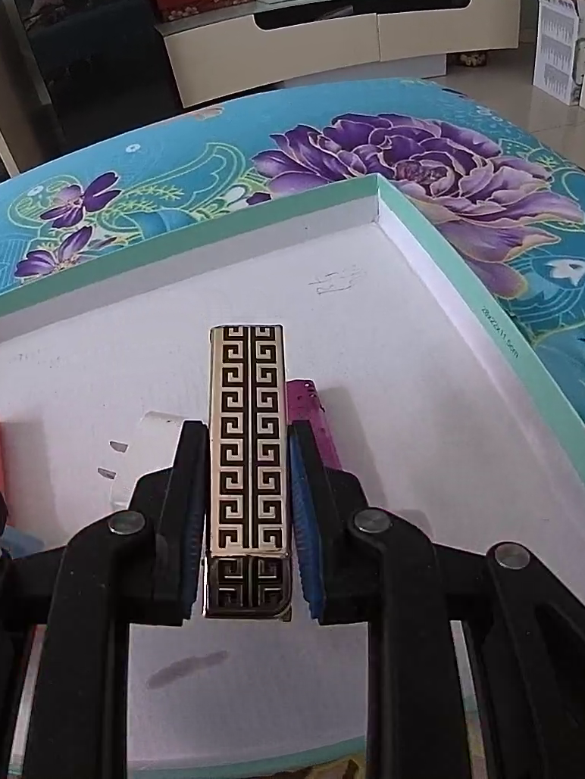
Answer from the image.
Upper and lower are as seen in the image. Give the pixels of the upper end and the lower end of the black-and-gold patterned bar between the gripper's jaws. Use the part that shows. x=252, y=325 and x=245, y=617
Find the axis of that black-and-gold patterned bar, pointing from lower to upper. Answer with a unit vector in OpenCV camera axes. [-0.03, -0.88, 0.47]
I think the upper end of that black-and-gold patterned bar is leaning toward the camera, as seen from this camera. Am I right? no
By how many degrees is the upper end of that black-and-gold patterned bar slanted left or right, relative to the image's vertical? right by 1 degree
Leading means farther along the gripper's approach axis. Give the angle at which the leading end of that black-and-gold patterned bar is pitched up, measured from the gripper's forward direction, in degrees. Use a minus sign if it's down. 38
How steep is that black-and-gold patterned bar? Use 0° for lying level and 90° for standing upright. 3 degrees
